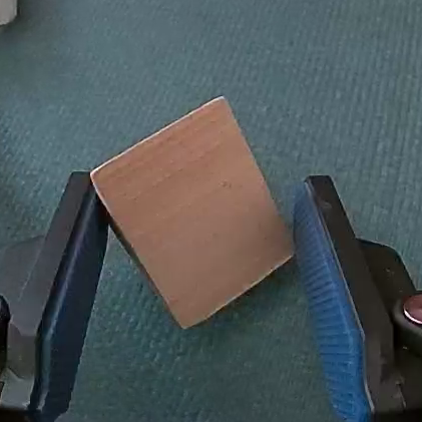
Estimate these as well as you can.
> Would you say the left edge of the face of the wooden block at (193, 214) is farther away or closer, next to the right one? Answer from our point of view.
Closer.
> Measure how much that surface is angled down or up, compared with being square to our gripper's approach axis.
22 degrees up.
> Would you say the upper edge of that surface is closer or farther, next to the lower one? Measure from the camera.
Closer.
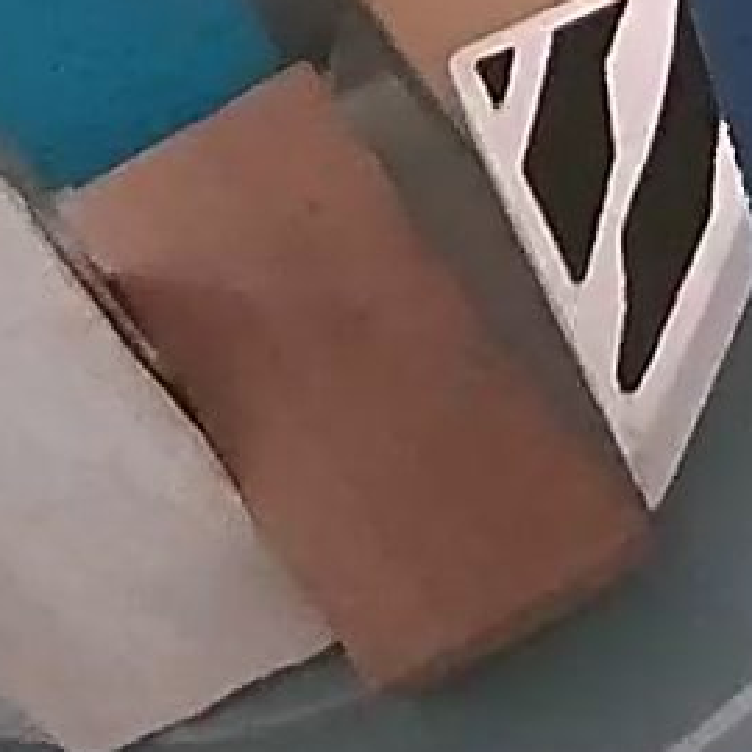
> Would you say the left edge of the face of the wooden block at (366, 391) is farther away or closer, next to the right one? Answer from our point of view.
Farther away.
